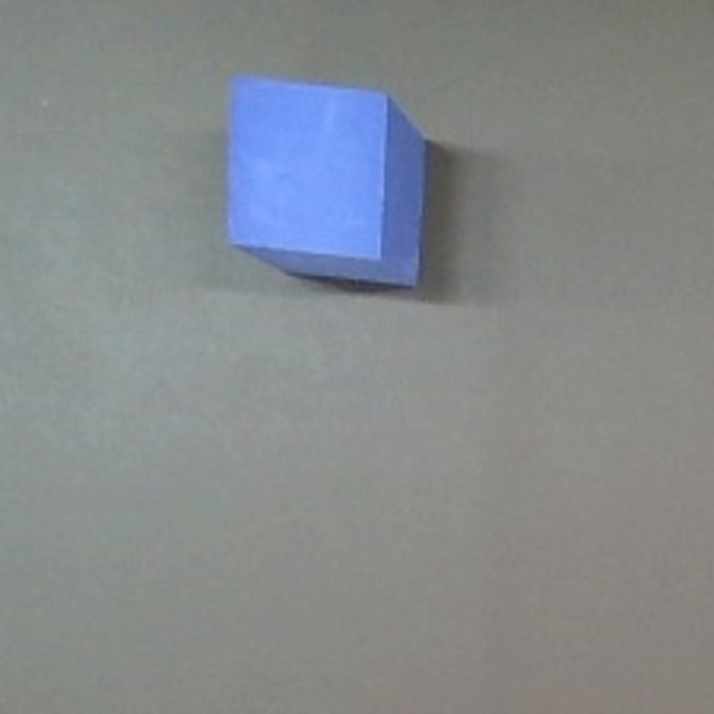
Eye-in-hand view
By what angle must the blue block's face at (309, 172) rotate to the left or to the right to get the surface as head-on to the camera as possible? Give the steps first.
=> Normal (right, down, forward): (-0.24, -0.04, -0.97)
Result: Turn it to the right by 16°.
